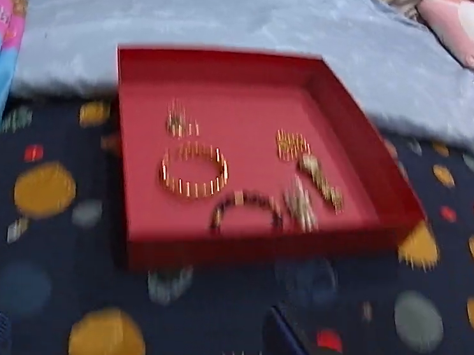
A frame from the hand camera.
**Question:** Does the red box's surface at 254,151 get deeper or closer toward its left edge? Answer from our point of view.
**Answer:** closer

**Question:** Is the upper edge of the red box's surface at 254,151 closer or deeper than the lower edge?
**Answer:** deeper

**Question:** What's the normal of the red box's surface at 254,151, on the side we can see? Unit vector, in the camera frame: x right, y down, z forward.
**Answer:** (0.23, -0.69, -0.69)

